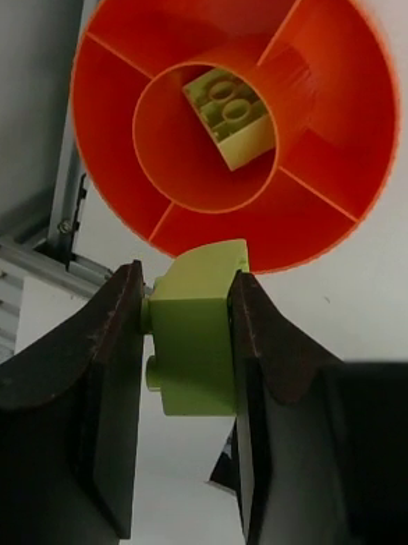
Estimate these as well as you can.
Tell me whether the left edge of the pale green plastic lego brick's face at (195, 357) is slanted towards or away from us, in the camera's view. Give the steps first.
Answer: Normal (right, down, forward): (-0.23, 0.34, -0.91)
Result: Away from us
